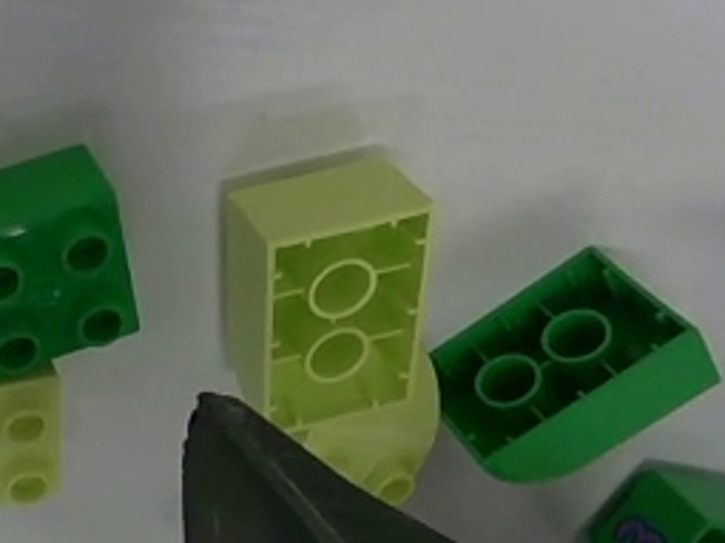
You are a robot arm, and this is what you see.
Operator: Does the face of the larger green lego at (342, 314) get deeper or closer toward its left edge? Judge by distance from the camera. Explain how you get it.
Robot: Normal (right, down, forward): [0.44, 0.52, -0.73]
Result: closer
